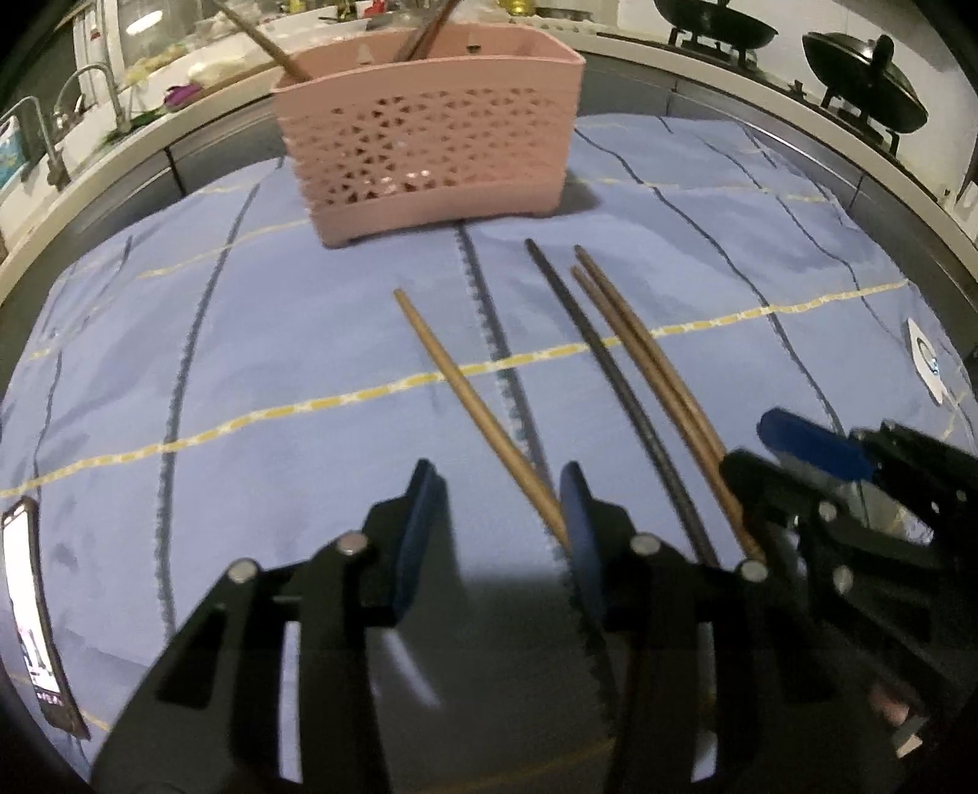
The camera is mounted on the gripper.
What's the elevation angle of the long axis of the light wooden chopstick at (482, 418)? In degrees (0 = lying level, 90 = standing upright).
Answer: 1 degree
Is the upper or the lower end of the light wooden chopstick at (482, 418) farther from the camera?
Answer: the upper end
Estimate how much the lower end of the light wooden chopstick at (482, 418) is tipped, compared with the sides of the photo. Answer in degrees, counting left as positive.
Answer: -35
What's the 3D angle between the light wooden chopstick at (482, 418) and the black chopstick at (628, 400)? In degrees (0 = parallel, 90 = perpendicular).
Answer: 13 degrees
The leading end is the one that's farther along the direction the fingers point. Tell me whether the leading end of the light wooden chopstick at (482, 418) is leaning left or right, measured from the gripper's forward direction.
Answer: left
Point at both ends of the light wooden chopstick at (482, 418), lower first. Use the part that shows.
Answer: (574, 543) and (394, 290)
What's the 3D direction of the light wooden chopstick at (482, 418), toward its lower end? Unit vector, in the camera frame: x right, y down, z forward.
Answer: [0.54, 0.73, -0.42]
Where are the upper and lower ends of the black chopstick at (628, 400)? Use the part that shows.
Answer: (526, 239) and (712, 567)
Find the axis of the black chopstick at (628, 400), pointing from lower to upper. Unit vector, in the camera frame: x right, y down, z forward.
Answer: [-0.33, -0.82, 0.47]
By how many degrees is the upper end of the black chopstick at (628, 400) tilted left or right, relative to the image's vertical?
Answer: 30 degrees left
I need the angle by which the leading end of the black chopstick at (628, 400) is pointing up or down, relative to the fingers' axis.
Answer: 43 degrees up
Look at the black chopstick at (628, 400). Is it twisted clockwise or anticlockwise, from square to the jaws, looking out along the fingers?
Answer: anticlockwise
